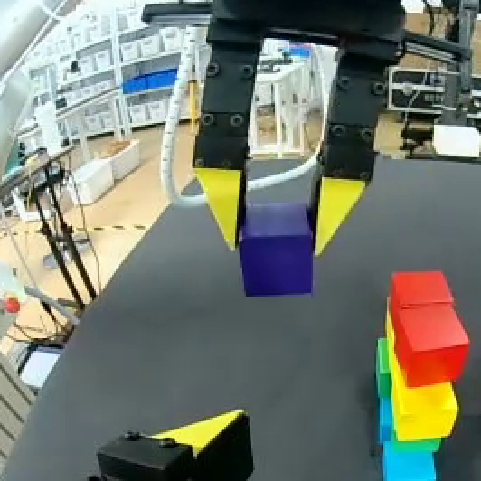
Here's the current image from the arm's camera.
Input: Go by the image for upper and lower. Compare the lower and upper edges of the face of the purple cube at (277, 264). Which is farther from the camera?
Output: Lower
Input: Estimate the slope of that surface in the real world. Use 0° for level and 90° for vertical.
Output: 83 degrees
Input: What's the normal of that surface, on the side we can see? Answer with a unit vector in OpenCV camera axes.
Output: x=-0.08, y=0.41, z=-0.91
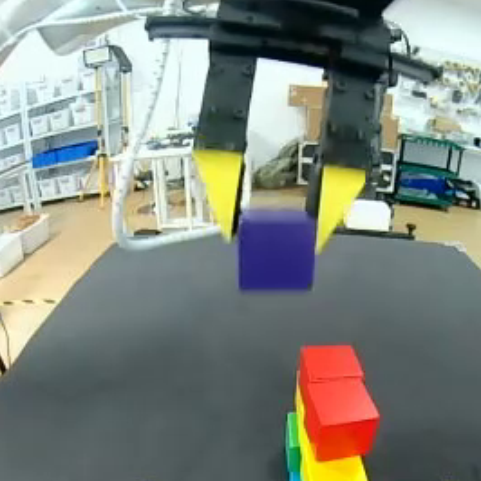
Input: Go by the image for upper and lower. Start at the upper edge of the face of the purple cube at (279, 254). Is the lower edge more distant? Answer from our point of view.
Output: Yep
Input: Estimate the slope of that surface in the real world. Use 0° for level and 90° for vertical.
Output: 77 degrees
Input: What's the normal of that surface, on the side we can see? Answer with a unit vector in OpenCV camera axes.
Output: x=0.05, y=0.15, z=-0.99
